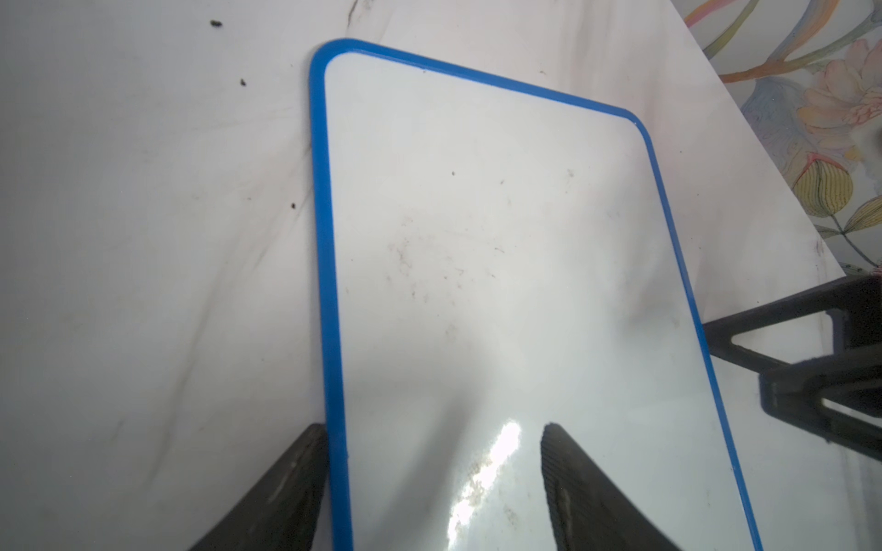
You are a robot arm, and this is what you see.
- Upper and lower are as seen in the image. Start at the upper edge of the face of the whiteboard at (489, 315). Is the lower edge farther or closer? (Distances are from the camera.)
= closer
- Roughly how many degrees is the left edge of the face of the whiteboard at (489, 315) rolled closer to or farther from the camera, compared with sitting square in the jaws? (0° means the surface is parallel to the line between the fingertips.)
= closer by 24 degrees
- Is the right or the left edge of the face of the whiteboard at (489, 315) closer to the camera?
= left
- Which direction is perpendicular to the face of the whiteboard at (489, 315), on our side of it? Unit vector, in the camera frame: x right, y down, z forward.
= x=0.42, y=-0.22, z=-0.88
